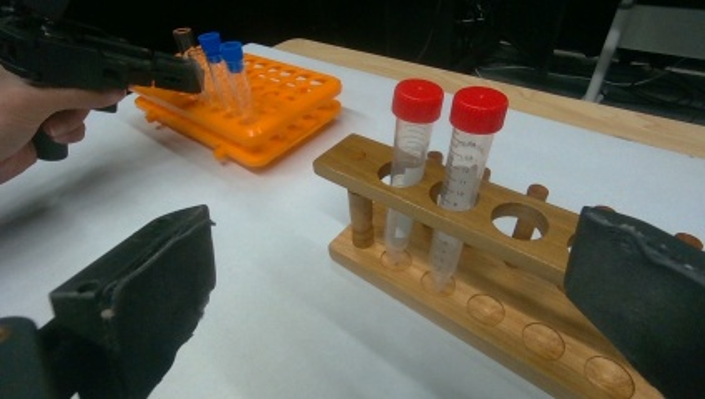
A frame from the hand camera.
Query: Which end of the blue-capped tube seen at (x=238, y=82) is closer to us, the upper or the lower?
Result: upper
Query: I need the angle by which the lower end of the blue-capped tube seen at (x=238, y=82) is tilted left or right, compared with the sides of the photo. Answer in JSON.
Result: {"direction": "right", "degrees": 11}
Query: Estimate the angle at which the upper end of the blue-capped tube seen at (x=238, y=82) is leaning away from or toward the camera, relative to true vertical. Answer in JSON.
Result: {"direction": "toward", "degrees": 6}
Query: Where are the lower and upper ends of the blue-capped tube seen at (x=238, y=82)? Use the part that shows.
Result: (x=245, y=120) and (x=230, y=41)
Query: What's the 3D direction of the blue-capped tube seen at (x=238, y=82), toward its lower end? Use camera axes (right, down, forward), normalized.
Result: x=-0.04, y=0.70, z=0.71
